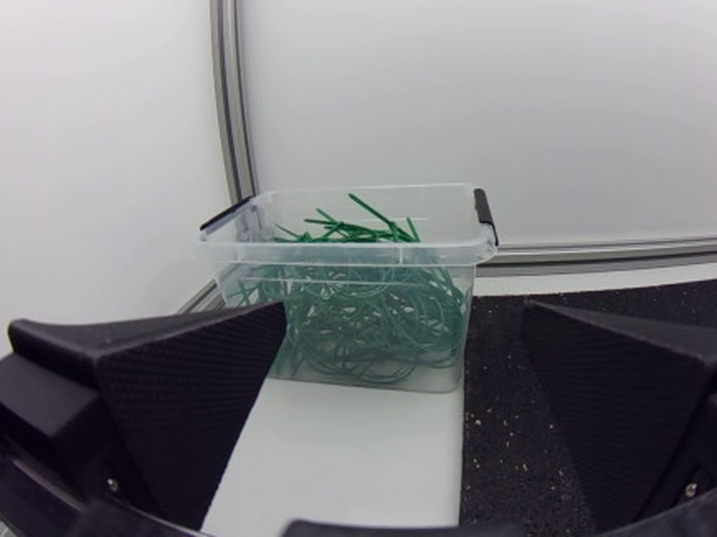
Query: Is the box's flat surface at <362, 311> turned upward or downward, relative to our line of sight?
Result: Downward.
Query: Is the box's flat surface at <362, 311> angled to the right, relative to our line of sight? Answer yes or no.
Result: No.
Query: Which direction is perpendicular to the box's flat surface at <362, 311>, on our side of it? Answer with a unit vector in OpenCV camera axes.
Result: [-0.24, 0.55, -0.80]
